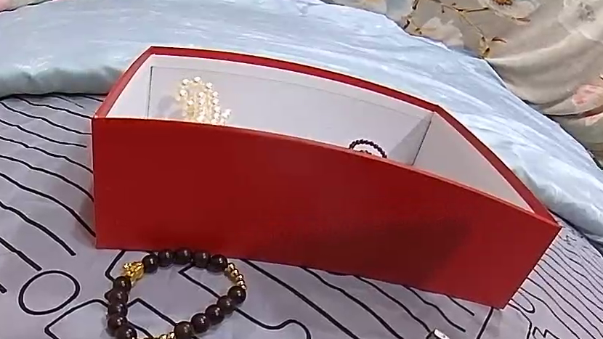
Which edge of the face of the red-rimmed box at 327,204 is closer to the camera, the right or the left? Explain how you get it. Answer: Normal (right, down, forward): x=0.13, y=0.46, z=-0.88
Result: left
